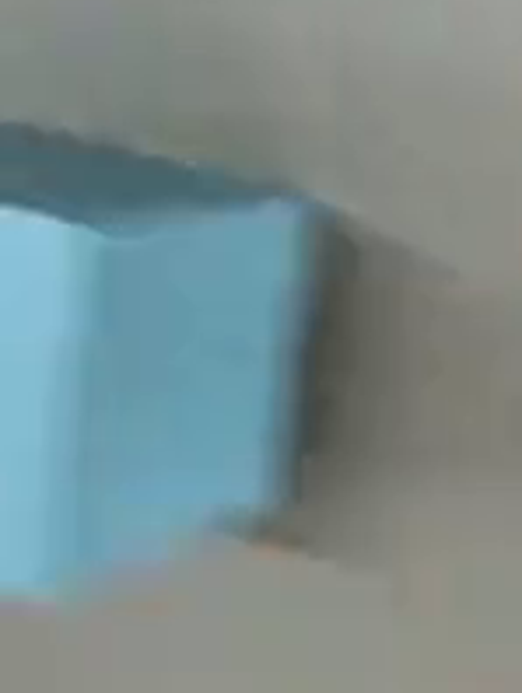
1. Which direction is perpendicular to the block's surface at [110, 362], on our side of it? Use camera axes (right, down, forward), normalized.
x=0.77, y=0.24, z=-0.58
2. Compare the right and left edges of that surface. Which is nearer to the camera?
left
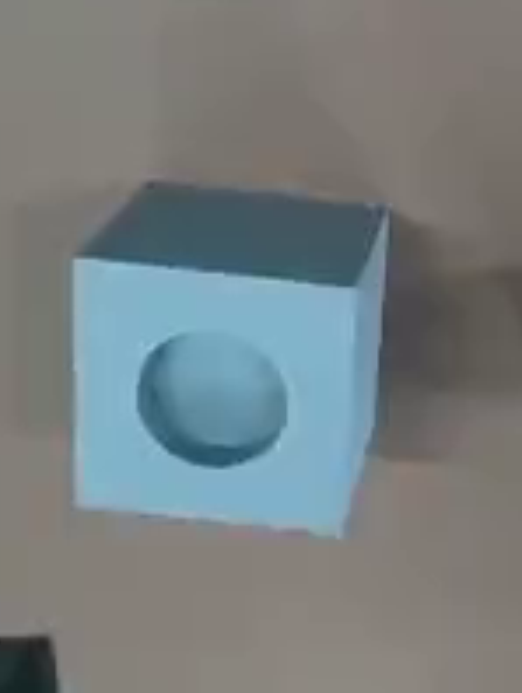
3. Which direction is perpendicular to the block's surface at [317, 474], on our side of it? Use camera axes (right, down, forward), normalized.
x=-0.22, y=0.40, z=-0.89
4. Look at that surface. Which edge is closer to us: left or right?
right
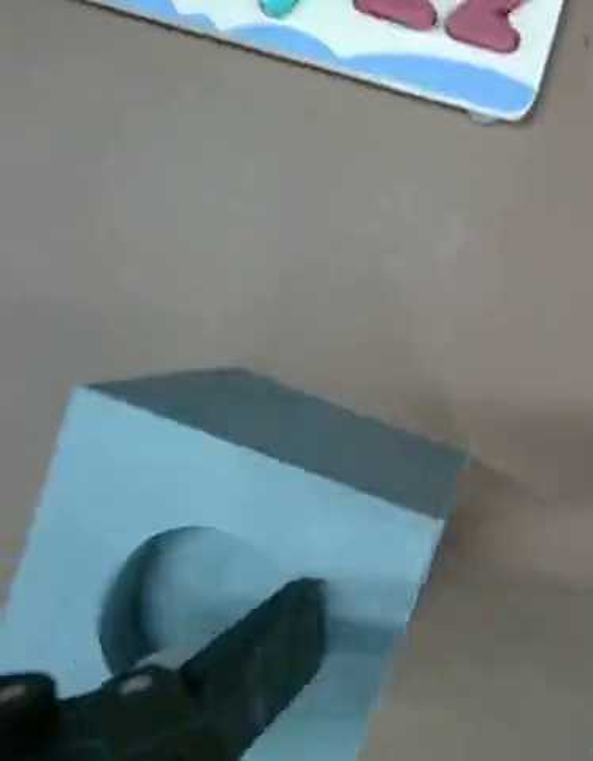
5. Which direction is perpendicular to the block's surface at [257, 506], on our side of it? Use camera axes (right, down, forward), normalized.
x=-0.33, y=0.07, z=-0.94
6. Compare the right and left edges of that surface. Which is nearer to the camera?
right
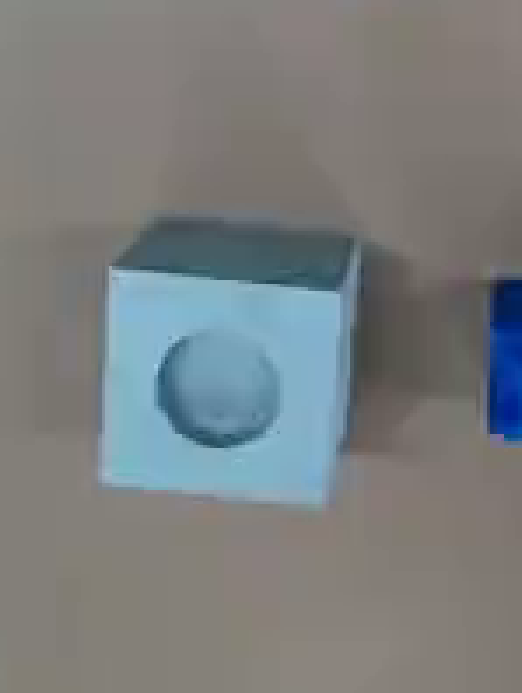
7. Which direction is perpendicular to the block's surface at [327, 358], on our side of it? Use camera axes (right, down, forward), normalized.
x=-0.16, y=0.33, z=-0.93
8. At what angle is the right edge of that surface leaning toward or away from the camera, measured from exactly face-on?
7 degrees toward
